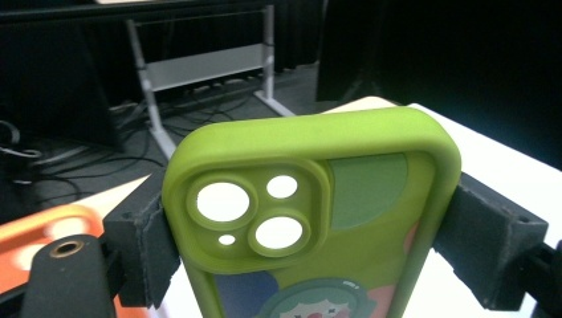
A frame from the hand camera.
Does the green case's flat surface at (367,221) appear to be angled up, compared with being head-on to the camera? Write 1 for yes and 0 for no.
0
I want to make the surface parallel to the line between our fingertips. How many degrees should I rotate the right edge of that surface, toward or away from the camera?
turn it 6° toward the camera
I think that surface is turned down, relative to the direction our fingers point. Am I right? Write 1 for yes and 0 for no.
1
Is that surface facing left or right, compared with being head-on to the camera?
right
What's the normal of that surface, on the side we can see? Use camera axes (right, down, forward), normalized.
x=0.11, y=0.52, z=-0.85
